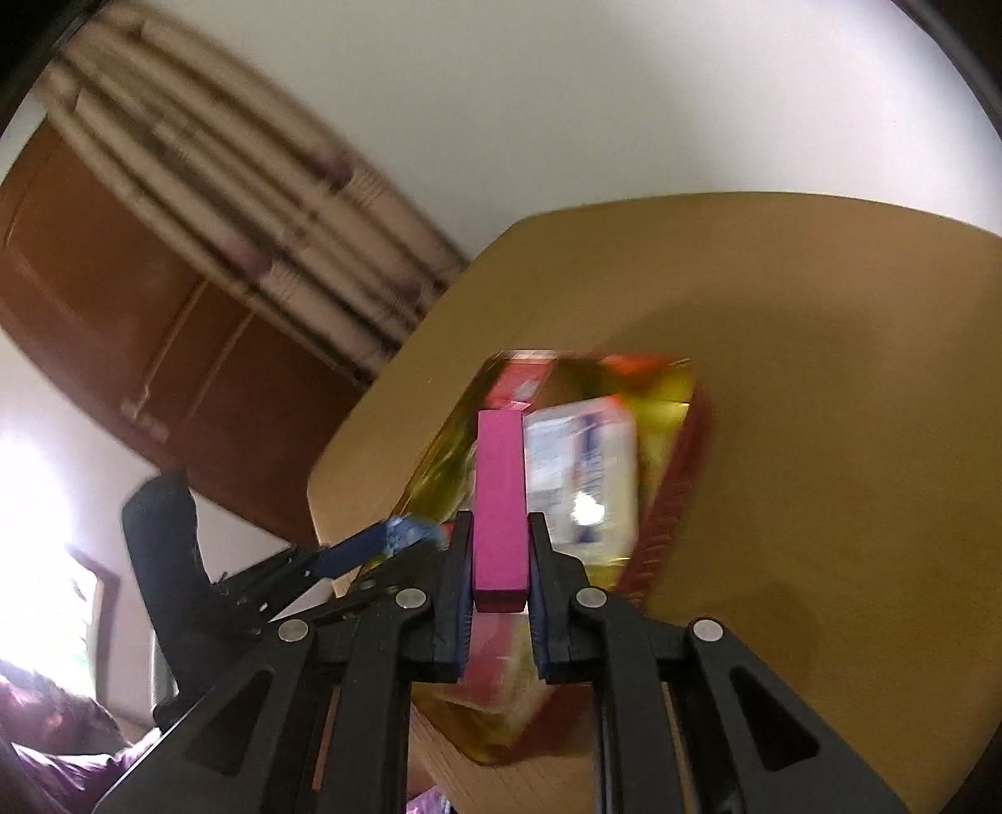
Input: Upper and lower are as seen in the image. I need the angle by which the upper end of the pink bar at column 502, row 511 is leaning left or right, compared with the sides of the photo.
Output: right by 1 degree
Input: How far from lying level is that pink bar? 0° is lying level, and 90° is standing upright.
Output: 0 degrees
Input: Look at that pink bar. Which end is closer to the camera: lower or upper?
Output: lower
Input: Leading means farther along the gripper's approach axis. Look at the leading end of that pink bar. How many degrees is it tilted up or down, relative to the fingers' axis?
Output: up by 33 degrees
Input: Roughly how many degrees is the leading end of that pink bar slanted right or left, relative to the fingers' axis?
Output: right by 1 degree
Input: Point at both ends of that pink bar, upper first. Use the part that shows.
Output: column 503, row 409 and column 500, row 612
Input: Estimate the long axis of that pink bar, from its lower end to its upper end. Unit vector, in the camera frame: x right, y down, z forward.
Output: [0.01, -0.71, 0.70]
